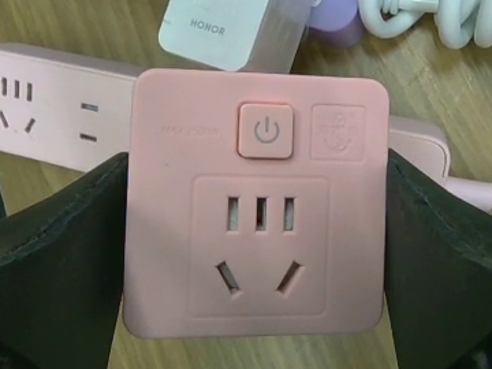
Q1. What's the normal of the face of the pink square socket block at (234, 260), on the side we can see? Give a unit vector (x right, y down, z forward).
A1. (0.07, 0.05, -1.00)

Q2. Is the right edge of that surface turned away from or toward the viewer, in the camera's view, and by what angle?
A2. Away by 3 deg.

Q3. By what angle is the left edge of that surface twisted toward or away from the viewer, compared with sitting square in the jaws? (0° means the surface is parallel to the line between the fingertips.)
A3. Toward by 8 deg.

